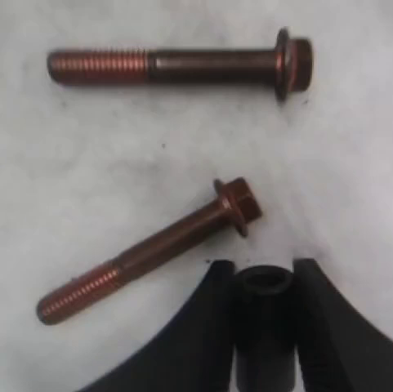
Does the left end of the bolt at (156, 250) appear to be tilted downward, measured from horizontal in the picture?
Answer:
yes
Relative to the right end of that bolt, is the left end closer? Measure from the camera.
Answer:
no
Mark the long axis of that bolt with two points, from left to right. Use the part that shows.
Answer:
(38, 317) and (253, 194)
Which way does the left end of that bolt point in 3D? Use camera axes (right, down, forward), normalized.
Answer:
(-0.86, 0.50, 0.11)
